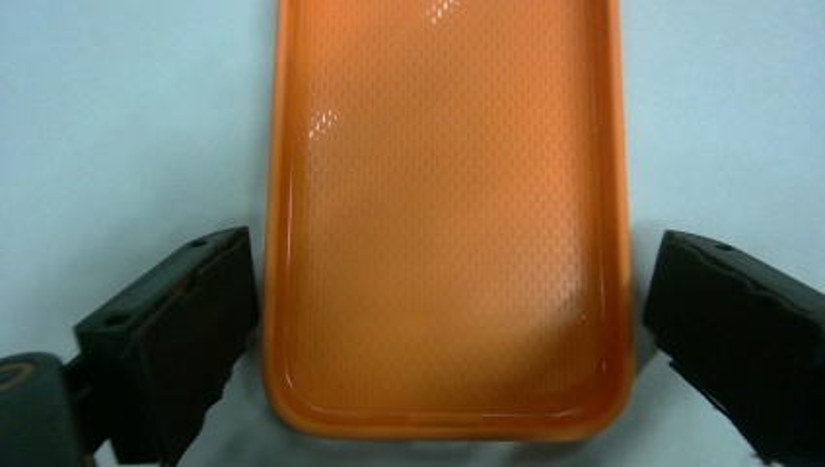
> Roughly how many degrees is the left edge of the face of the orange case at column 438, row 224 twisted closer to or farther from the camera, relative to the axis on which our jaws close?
0°
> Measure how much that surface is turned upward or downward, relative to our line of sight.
8° up
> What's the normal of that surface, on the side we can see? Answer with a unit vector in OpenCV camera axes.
x=0.00, y=-0.12, z=-0.99
